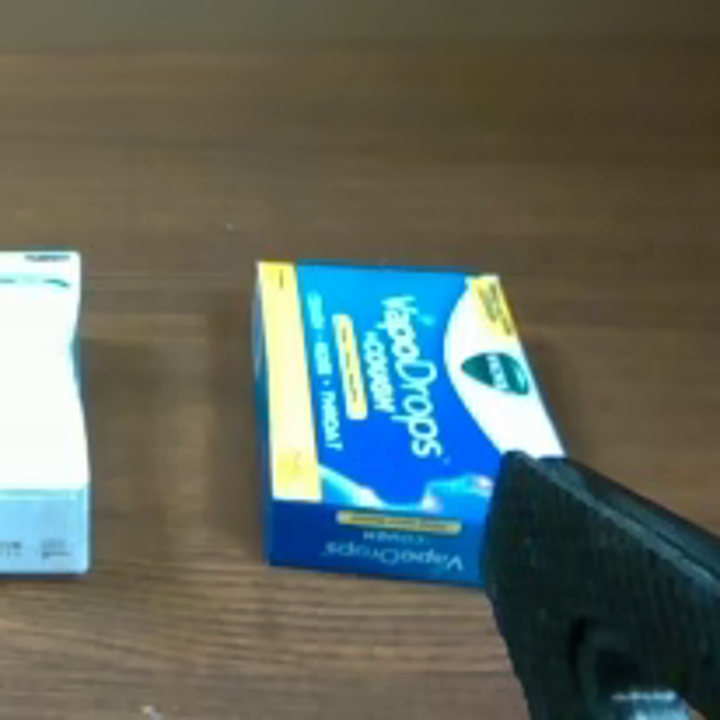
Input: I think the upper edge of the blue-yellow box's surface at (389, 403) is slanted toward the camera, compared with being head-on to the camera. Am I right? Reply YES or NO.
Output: NO
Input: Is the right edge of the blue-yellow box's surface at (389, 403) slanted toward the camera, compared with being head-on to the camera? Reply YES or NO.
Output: NO
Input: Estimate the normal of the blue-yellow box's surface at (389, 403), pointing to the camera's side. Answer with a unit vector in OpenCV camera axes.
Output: x=0.11, y=-0.75, z=-0.65
